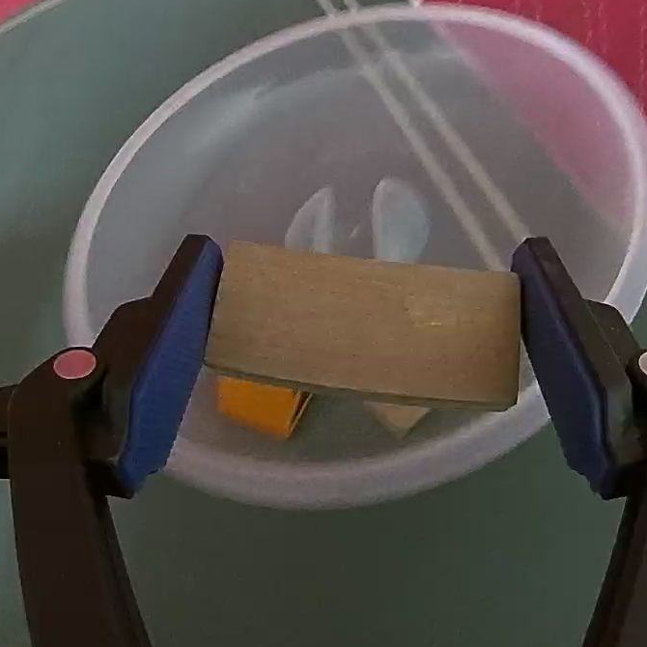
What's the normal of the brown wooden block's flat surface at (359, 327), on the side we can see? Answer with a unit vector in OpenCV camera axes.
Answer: (-0.15, -0.24, -0.96)
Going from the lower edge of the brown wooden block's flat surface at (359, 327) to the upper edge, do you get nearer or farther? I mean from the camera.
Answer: farther
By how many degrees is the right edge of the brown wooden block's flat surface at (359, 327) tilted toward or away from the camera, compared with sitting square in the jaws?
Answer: toward by 5°
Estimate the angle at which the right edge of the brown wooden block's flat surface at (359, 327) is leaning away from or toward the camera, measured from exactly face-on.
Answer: toward by 5°
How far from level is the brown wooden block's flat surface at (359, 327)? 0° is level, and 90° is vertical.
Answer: 17°
